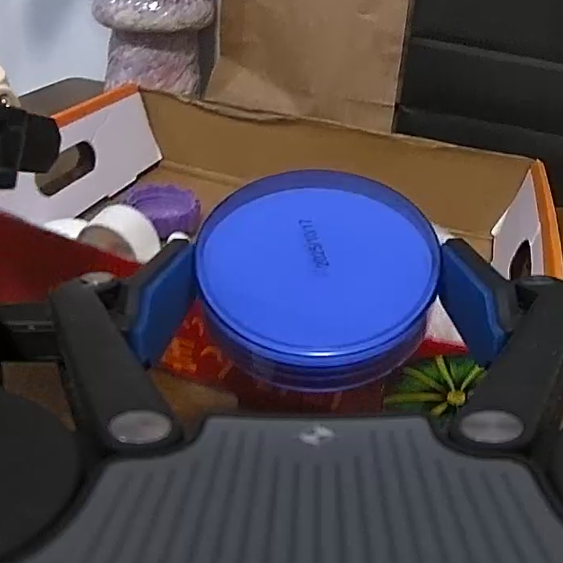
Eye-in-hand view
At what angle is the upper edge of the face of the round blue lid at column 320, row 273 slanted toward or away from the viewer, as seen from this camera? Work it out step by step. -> Normal (right, down, forward): x=0.01, y=-0.60, z=-0.80
Result: 38 degrees away
